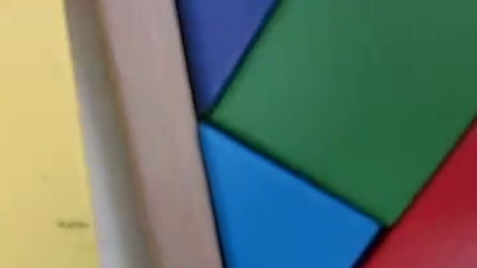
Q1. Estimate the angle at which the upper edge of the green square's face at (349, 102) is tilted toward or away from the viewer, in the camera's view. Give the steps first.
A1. Normal (right, down, forward): [0.26, 0.09, -0.96]
Result: 4° toward.

